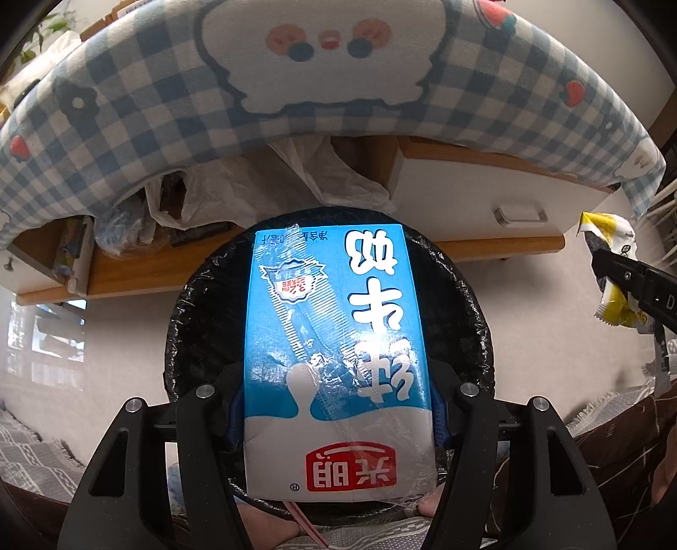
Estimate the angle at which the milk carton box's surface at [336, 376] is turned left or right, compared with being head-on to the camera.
2 degrees left

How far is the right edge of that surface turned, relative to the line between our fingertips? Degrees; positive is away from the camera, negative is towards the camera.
-2

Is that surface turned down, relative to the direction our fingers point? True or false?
false

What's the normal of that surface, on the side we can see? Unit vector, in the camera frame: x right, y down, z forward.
x=-0.02, y=-0.47, z=-0.88

